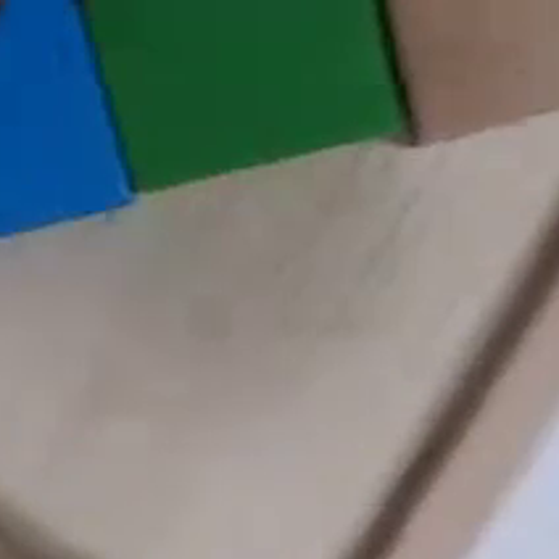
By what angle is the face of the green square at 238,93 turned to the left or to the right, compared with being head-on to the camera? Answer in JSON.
{"direction": "left", "degrees": 2}
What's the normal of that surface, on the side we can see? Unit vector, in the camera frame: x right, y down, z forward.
[0.00, -0.04, -1.00]
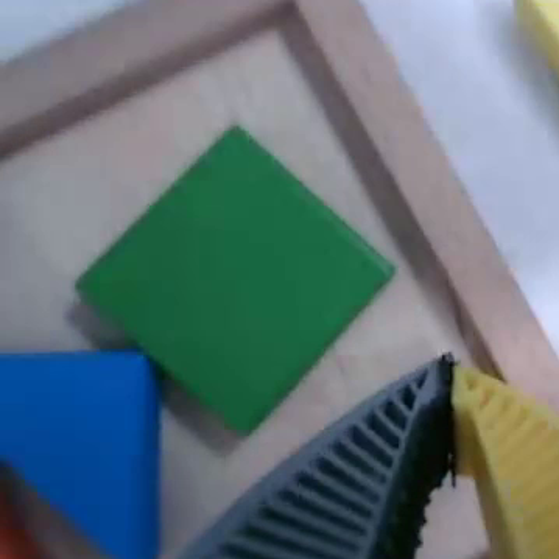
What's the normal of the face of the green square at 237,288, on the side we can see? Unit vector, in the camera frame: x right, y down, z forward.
[-0.18, 0.05, -0.98]
